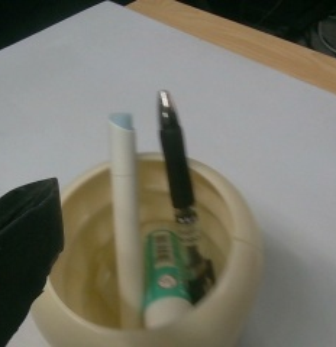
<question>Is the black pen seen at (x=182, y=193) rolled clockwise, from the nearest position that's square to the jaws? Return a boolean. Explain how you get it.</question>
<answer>Ends: upper (x=162, y=90); lower (x=204, y=300)
Axis, lower to upper (right, down, forward): [-0.20, -0.95, -0.25]
Fingers: [0.04, -0.31, 0.95]
Result: false</answer>
